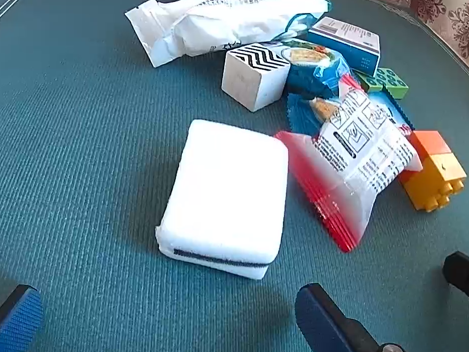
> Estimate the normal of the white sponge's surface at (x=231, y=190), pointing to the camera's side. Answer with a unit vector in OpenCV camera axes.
x=0.16, y=-0.55, z=-0.82
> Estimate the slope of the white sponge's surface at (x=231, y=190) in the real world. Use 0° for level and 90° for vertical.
5 degrees
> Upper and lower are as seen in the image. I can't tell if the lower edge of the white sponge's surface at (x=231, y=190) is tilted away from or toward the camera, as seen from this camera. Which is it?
toward the camera
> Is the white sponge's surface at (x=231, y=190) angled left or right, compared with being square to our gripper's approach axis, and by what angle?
left by 2 degrees
